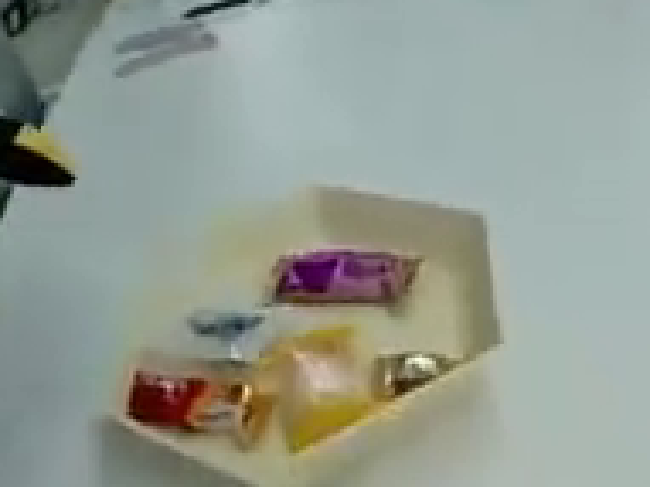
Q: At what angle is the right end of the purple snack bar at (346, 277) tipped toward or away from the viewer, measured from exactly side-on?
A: Toward by 17°.
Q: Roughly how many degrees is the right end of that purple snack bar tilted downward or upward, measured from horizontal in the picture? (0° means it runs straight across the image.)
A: 0°.
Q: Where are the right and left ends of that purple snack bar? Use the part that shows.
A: (420, 277) and (273, 277)
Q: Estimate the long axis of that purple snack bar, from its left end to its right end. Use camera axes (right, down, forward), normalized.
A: x=0.95, y=0.01, z=-0.32
